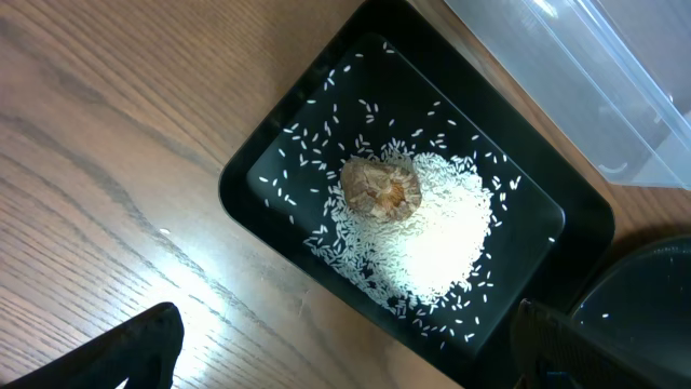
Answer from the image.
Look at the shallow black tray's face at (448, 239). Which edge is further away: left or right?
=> The right edge.
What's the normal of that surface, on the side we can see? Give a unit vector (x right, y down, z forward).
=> x=0.22, y=0.04, z=-0.98
